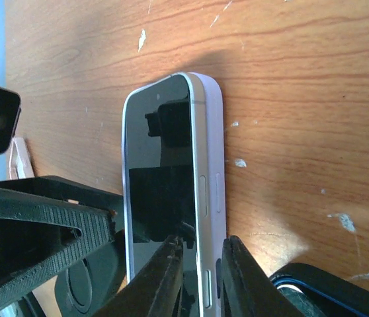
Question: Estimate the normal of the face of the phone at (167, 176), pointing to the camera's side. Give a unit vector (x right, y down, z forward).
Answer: [-0.77, 0.03, -0.63]

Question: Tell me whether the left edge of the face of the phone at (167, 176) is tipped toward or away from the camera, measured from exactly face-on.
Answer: away

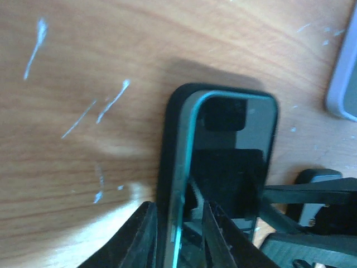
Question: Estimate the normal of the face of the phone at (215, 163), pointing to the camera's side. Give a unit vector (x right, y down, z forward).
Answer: [0.53, 0.22, -0.82]

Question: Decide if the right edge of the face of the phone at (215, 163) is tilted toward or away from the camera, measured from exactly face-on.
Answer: away

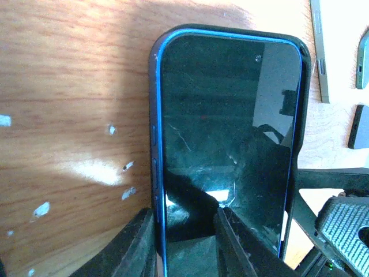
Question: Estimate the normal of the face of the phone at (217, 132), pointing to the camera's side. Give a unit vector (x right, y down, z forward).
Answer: [0.40, 0.21, -0.89]

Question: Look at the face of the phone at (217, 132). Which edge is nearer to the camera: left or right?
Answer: left

